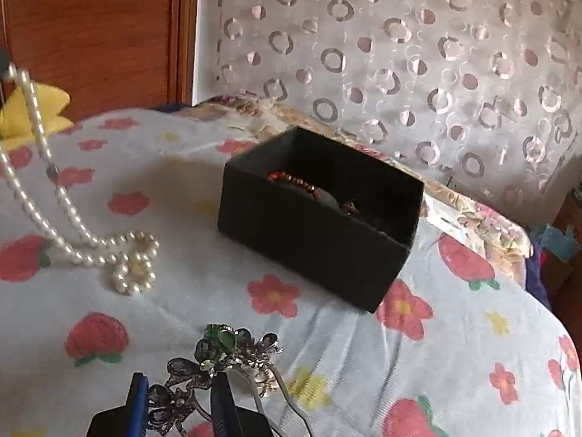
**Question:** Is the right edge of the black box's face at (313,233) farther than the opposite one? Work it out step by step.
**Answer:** Normal (right, down, forward): (-0.41, 0.42, -0.81)
Result: No.

